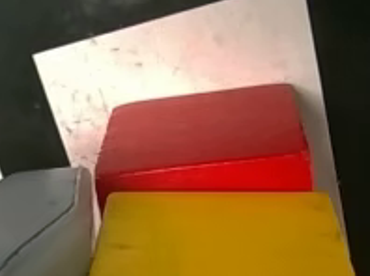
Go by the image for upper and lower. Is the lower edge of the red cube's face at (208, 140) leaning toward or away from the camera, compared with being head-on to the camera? Toward the camera.
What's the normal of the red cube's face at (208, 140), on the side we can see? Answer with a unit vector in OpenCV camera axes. [-0.11, -0.92, -0.38]
